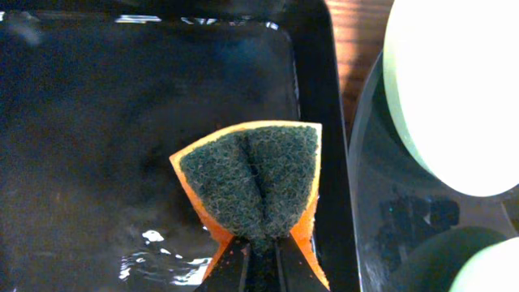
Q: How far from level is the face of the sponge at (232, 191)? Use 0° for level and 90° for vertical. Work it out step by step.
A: Normal (right, down, forward): x=0.05, y=-0.12, z=-0.99
Up: x=0.26, y=-0.07, z=-0.96
Result: 13 deg.
